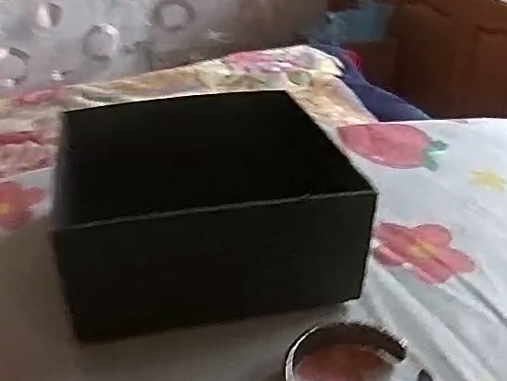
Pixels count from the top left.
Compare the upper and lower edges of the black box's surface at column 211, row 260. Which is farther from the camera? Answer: the lower edge
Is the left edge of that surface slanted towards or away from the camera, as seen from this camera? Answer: towards
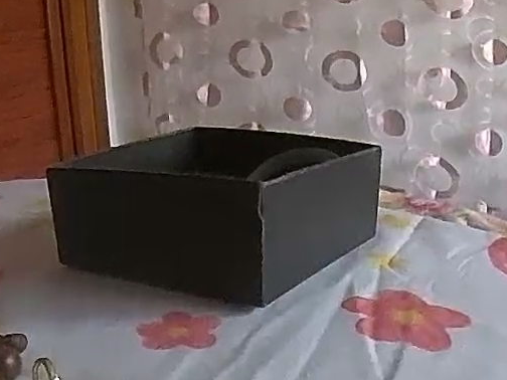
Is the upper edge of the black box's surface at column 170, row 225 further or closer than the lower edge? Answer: closer
